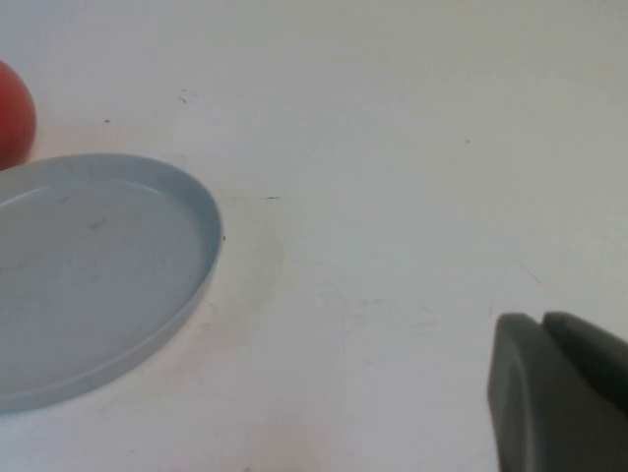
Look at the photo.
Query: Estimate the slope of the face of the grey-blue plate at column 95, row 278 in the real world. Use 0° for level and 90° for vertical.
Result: 1°
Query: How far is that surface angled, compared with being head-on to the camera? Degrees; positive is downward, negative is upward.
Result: -46
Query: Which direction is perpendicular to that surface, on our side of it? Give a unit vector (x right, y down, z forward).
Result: (-0.01, -0.74, -0.67)
